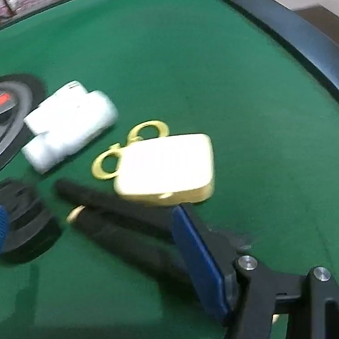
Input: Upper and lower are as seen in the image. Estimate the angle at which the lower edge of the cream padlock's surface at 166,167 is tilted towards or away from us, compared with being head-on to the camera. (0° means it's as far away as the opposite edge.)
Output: towards by 34°
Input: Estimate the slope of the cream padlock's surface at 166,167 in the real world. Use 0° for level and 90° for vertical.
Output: 4°
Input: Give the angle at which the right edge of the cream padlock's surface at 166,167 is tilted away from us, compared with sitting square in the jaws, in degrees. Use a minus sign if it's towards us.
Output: -25
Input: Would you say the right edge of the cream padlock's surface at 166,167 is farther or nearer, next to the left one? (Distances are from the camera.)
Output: nearer
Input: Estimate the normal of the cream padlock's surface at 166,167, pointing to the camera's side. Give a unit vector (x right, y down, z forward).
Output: x=-0.21, y=-0.54, z=-0.81
